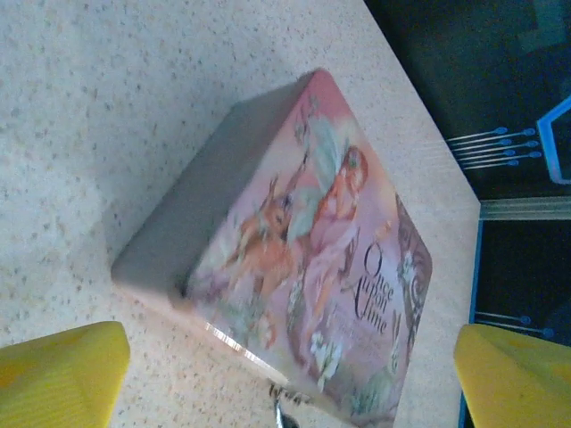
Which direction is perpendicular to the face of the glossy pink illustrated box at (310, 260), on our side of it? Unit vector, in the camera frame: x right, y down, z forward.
x=0.73, y=-0.02, z=-0.68

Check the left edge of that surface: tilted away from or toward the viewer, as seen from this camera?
Toward the viewer

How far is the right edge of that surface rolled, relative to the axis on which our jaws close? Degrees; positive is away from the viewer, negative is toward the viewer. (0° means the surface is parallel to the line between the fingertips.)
48

